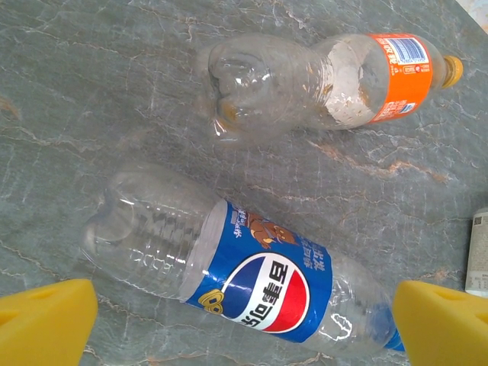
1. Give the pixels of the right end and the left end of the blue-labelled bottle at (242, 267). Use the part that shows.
(405, 339) and (97, 202)
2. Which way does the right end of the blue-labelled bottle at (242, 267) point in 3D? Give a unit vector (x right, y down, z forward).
[0.85, 0.46, 0.27]
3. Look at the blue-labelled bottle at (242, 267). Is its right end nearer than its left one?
no
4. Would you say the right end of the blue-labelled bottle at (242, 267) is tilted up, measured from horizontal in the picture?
no
